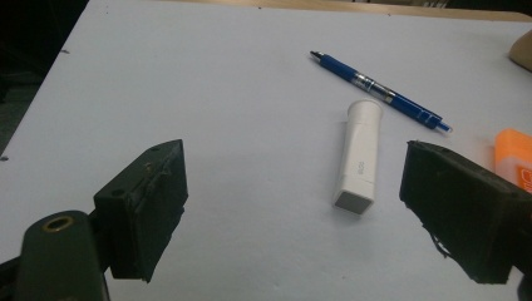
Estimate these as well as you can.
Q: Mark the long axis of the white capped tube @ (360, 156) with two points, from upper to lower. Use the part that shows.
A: (366, 99) and (353, 213)
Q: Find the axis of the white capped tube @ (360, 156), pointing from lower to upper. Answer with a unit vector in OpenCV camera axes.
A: (0.31, -0.70, 0.64)
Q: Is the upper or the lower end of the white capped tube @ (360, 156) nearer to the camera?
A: the lower end
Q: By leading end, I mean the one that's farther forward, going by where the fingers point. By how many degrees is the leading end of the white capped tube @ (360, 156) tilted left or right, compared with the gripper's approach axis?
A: 20° right
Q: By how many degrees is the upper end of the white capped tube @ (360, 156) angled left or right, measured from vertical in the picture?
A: 7° right
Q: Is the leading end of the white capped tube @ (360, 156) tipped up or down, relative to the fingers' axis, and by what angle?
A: 30° up
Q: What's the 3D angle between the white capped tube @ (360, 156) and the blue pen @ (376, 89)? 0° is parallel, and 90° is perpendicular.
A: 64°
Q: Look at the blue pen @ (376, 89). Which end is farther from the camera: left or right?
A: the left end
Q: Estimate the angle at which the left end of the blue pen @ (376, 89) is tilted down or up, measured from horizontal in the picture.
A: 29° up
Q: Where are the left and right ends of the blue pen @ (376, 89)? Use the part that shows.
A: (310, 52) and (449, 131)
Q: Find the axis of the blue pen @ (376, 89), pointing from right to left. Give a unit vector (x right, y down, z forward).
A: (-0.72, -0.58, 0.39)
